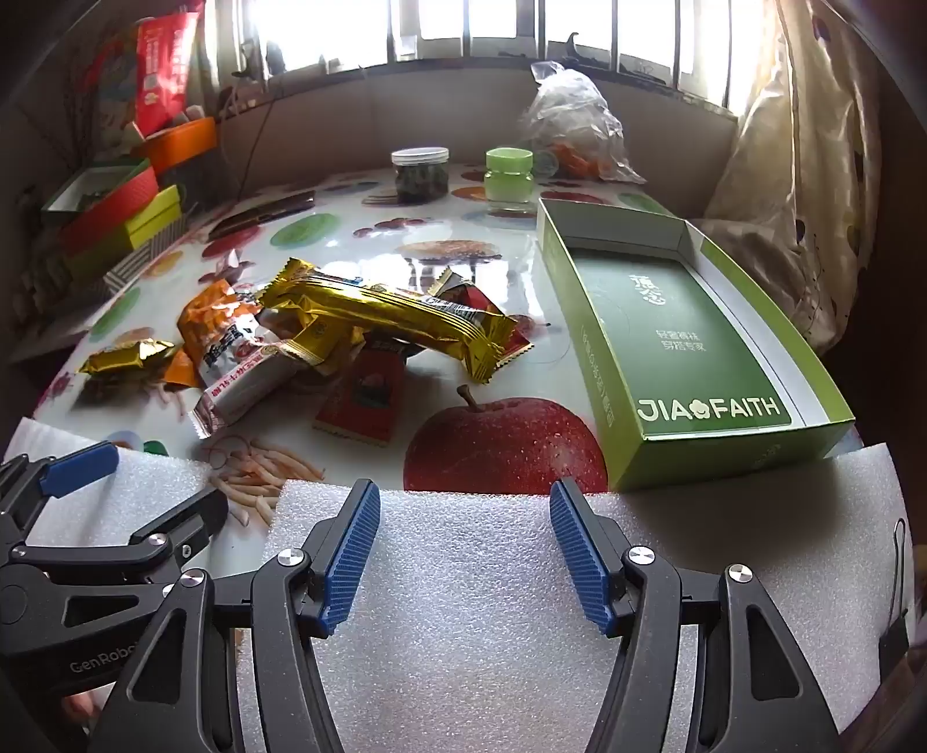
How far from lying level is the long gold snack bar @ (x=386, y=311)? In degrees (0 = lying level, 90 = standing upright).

9°

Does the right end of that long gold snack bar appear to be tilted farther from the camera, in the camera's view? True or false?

false

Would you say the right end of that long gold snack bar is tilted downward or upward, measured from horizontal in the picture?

down

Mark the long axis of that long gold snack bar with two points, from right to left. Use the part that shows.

(x=508, y=347) and (x=264, y=280)

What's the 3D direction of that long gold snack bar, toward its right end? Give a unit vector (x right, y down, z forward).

x=0.95, y=0.30, z=-0.12

